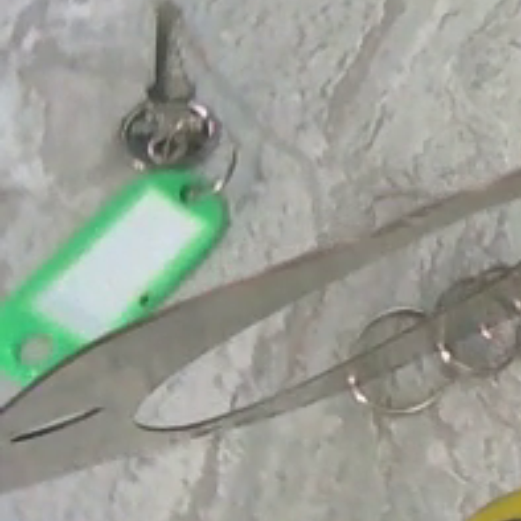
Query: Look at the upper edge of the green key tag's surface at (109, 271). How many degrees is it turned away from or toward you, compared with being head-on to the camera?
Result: 11° away from me
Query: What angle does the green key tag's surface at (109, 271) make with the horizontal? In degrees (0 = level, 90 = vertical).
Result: 1°
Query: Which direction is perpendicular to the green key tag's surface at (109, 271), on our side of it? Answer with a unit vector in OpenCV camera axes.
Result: x=-0.04, y=-0.19, z=-0.98
